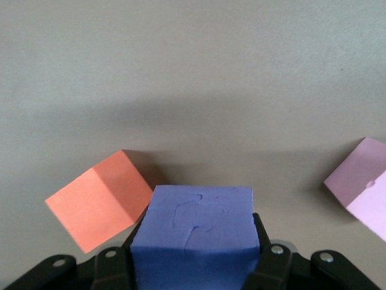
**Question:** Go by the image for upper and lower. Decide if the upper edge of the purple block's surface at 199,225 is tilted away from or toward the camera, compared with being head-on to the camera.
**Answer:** Away from the camera

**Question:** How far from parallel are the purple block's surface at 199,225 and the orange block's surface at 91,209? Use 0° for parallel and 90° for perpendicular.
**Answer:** 77°

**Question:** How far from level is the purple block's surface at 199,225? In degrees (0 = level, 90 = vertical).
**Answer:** 78°

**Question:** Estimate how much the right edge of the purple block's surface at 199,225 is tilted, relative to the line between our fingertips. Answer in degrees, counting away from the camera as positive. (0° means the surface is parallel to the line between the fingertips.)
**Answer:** 2

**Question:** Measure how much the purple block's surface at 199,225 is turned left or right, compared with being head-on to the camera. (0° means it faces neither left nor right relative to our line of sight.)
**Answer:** 2° left

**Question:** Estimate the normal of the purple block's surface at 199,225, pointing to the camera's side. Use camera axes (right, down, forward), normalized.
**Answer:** x=-0.02, y=-0.89, z=-0.45

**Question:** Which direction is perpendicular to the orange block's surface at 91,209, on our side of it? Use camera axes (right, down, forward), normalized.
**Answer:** x=-0.19, y=0.24, z=-0.95

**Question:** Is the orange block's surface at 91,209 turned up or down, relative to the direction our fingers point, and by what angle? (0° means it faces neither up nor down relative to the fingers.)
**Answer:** 3° down

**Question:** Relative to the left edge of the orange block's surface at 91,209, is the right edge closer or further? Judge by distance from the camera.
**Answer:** Closer

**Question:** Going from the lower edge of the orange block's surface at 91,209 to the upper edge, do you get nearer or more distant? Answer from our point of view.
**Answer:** Nearer

